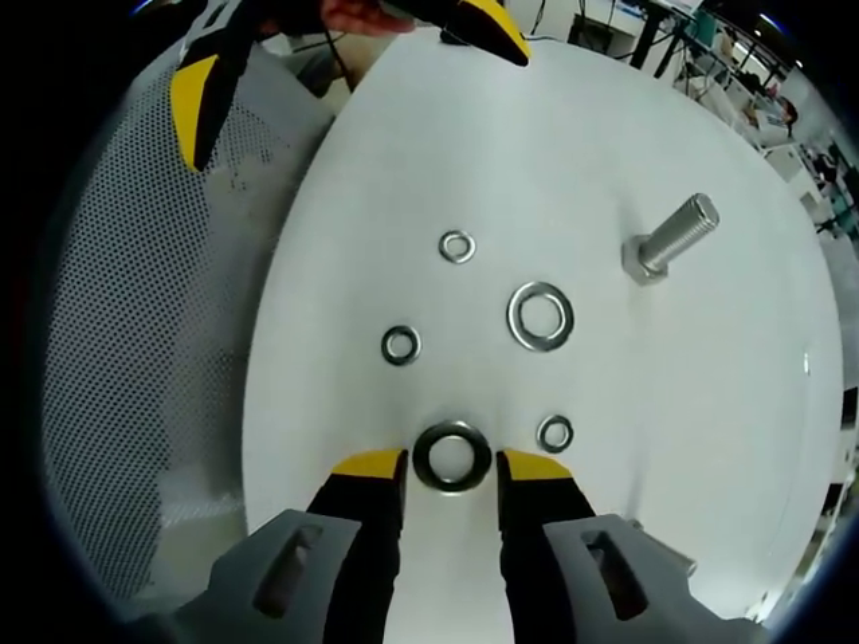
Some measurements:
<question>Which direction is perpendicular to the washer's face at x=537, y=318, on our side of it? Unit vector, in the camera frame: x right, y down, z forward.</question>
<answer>[-0.07, -0.26, -0.96]</answer>
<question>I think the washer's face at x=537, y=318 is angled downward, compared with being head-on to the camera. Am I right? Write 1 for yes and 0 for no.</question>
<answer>0</answer>
